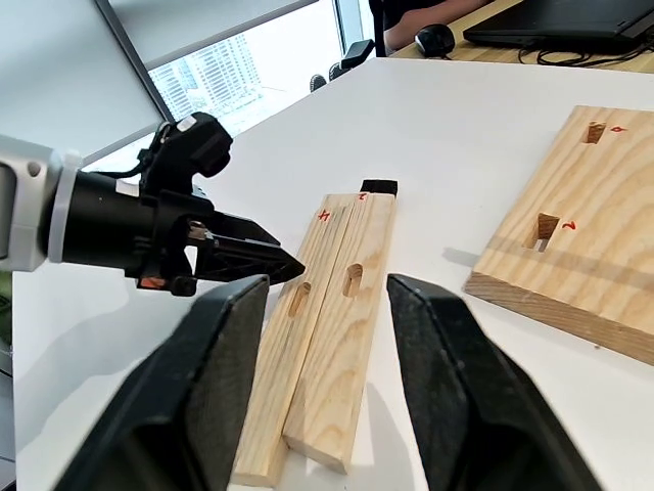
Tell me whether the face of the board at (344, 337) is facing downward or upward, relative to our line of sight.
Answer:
Up
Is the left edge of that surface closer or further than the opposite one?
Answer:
Further
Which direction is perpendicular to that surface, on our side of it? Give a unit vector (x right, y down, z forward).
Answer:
x=-0.21, y=-0.70, z=-0.69
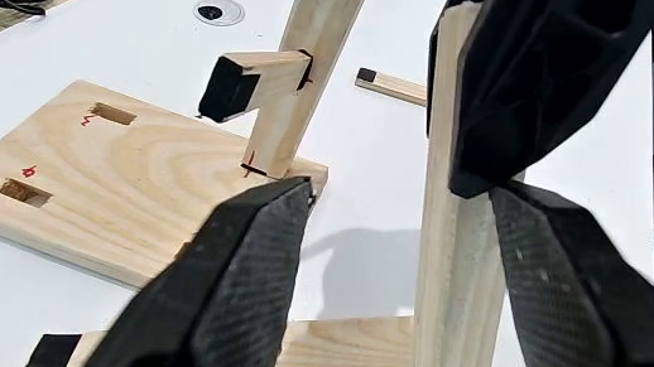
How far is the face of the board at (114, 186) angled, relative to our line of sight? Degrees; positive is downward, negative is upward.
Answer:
-36
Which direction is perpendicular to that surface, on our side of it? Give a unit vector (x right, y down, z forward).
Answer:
x=0.09, y=-0.57, z=-0.81
